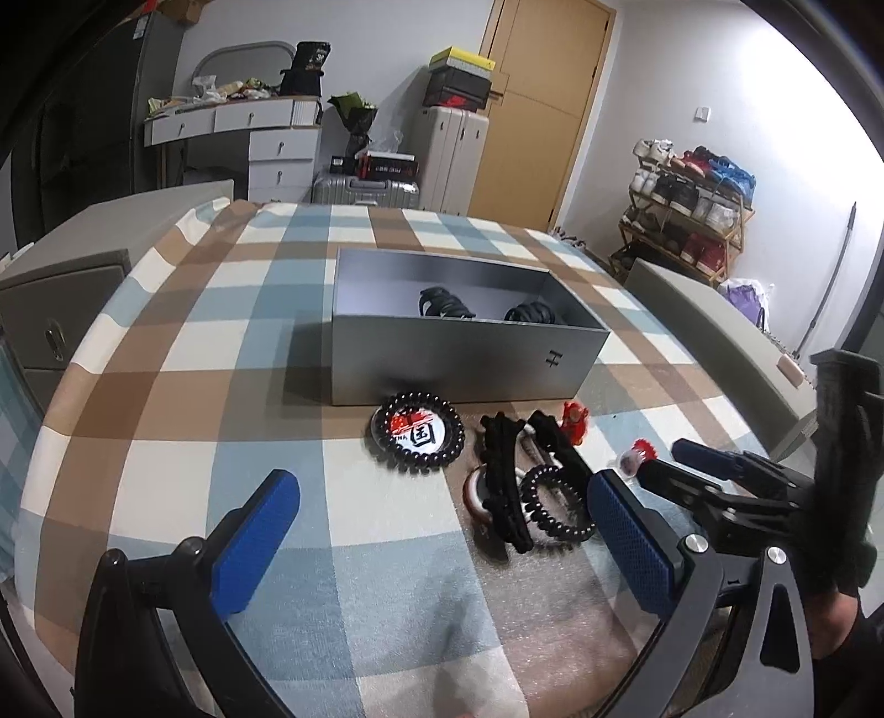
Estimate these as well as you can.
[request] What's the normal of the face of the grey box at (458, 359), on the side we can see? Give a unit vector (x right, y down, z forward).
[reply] [0.23, 0.62, -0.75]
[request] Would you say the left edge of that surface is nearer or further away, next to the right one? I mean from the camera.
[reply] nearer
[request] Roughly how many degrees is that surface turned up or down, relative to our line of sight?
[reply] down by 40°
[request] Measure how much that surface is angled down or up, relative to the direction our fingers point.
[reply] down by 27°
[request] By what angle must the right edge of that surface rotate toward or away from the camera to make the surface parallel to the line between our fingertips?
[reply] turn it toward the camera by 13°
